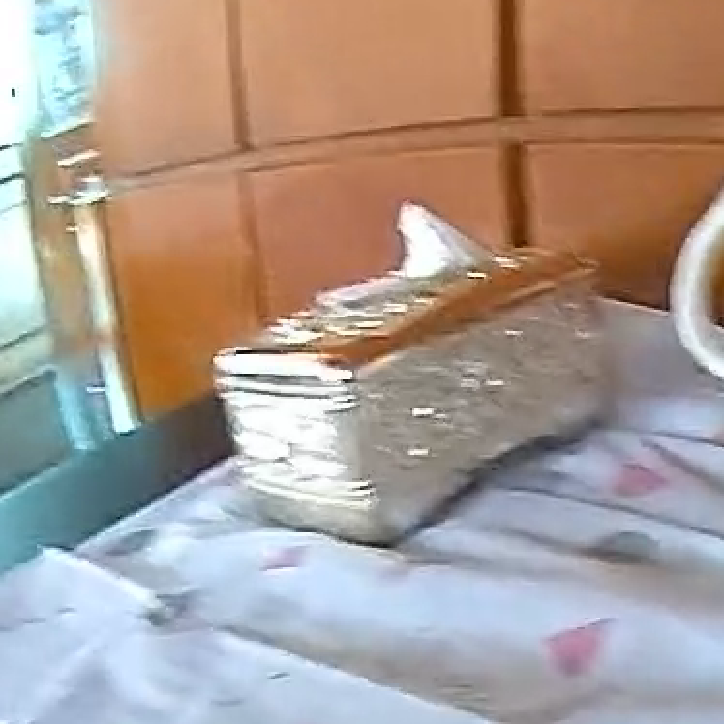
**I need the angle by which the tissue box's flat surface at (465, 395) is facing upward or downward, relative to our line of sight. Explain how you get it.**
Normal (right, down, forward): (0.55, 0.07, -0.83)
Result: 8 degrees down

